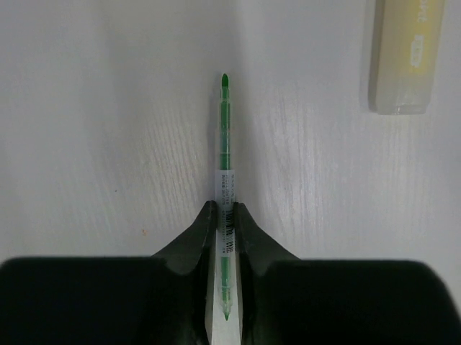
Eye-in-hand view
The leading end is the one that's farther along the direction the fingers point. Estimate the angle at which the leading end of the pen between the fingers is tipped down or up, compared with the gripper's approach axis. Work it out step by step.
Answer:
Ends: upper (224, 74); lower (226, 320)
Axis, lower to upper (right, down, forward): (0.00, -0.99, -0.17)
Fingers: (0.01, -0.75, 0.66)
Result: 51 degrees up
